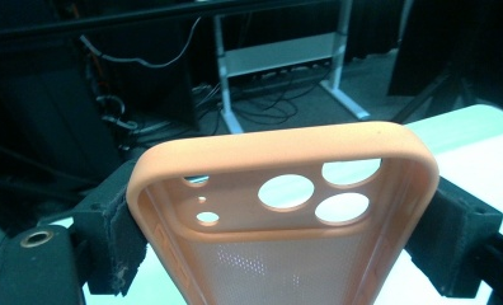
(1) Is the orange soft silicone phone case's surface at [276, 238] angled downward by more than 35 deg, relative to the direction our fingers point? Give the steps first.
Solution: Normal (right, down, forward): (0.01, 0.56, -0.83)
Fingers: (-0.02, -0.30, 0.95)
Result: no
